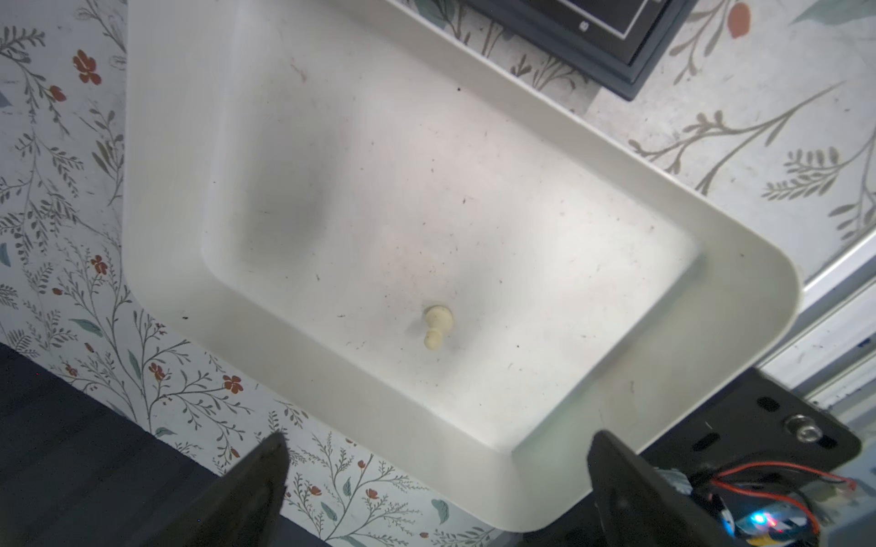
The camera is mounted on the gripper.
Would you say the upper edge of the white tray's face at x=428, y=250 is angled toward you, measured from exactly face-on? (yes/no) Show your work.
Normal (right, down, forward): x=-0.20, y=0.38, z=-0.90
Result: Yes
